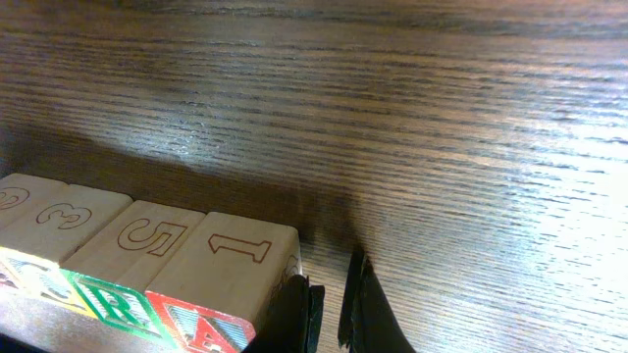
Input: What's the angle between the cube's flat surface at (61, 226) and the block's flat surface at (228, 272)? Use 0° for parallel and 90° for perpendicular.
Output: 1°.
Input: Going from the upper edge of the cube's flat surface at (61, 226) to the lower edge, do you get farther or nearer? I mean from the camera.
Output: Nearer.
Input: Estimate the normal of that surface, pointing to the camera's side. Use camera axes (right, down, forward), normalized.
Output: x=-0.03, y=-0.79, z=-0.61
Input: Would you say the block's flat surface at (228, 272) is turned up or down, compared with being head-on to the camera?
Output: Up.
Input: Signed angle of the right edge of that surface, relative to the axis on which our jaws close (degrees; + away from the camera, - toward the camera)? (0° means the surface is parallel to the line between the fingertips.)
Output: -2
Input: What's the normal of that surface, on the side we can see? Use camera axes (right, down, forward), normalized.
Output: x=-0.03, y=-0.78, z=-0.63
